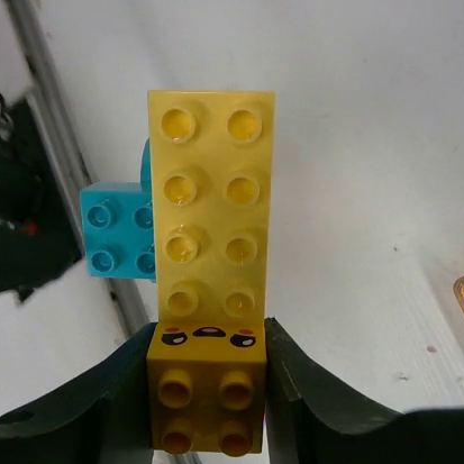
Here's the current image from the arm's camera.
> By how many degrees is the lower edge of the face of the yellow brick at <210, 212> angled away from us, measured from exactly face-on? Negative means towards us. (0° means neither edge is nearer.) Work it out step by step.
Normal (right, down, forward): [0.03, 0.22, -0.97]
Result: 11
